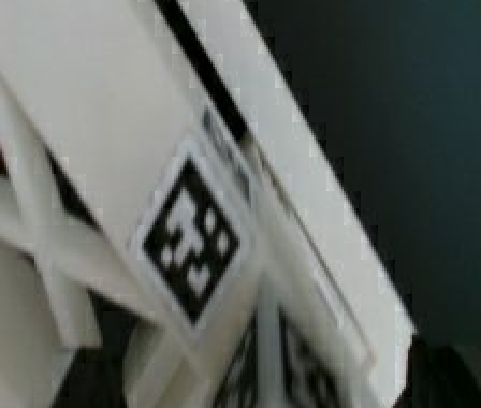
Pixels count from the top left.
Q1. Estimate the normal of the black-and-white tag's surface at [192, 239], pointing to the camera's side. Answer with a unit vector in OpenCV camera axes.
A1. (0.04, 0.29, -0.96)

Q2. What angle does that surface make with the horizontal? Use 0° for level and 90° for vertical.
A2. 2 degrees

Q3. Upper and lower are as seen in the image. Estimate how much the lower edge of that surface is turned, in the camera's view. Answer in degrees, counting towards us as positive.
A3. -20

